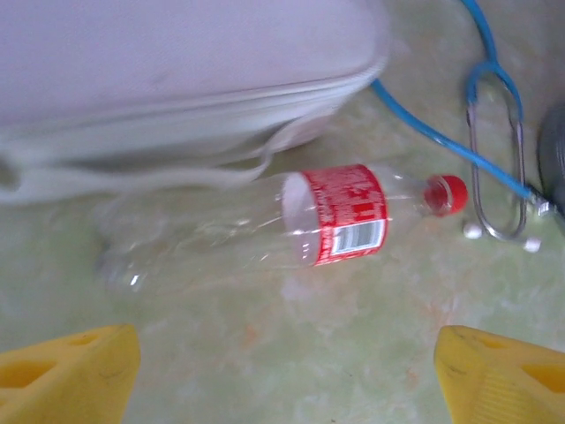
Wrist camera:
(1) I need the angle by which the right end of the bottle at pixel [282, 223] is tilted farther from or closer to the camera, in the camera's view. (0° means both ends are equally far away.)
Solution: 15° farther
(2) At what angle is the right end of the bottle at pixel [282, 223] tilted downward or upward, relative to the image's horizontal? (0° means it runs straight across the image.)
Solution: 10° up
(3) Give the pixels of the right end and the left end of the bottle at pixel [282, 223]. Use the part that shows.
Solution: [466, 190] and [96, 255]
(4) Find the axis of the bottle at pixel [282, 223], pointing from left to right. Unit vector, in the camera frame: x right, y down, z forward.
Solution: x=0.97, y=-0.16, z=0.20
